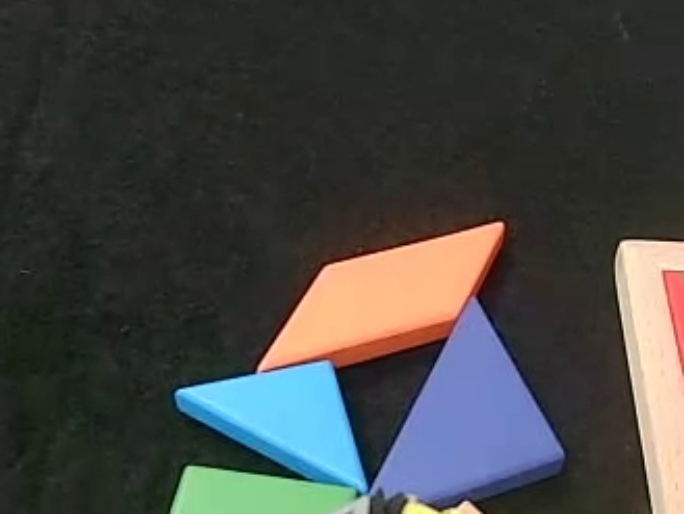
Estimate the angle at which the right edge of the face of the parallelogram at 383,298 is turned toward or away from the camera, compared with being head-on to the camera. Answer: 0°.
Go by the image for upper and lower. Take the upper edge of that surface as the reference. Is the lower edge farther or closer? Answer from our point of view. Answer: Closer.
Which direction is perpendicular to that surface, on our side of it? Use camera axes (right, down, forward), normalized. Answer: x=-0.03, y=-0.72, z=-0.70
